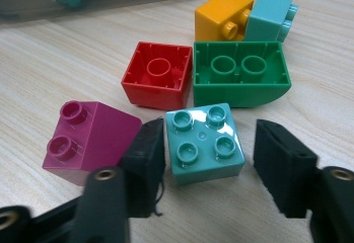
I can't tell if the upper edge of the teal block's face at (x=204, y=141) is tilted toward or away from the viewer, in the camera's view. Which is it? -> Away from the viewer.
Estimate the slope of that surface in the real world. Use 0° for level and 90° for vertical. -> 3°.
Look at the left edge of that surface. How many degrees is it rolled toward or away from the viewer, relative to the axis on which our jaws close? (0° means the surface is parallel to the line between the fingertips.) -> Away from the viewer by 2°.
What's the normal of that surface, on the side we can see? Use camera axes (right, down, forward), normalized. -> (-0.09, -0.44, -0.89)
